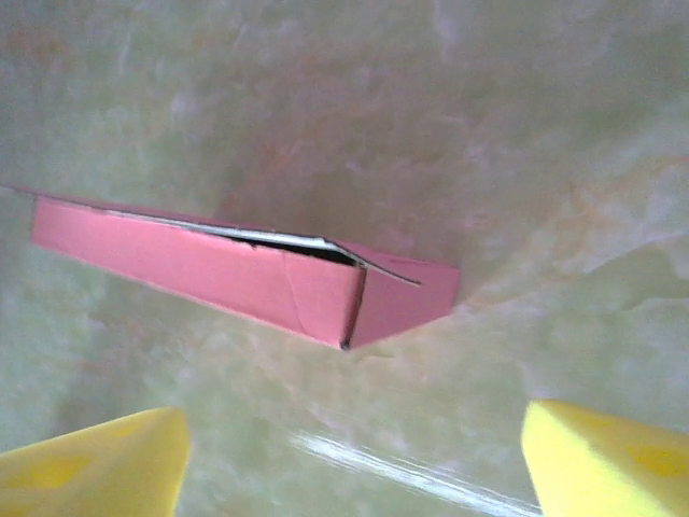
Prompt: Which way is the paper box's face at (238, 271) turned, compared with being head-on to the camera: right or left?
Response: left

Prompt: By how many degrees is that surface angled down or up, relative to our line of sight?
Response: down by 2°

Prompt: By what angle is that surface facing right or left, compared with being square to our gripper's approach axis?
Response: left by 29°

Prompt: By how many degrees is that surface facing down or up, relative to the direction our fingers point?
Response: up by 25°

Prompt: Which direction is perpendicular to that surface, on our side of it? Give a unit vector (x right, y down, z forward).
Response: (-0.47, 0.00, -0.89)

